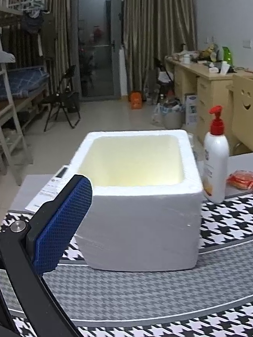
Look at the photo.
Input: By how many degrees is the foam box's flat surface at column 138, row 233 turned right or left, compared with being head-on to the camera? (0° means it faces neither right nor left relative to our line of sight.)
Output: left by 4 degrees
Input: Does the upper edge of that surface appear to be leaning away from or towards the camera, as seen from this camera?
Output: towards
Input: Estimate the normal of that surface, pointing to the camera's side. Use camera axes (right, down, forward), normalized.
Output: [-0.11, 0.54, -0.84]
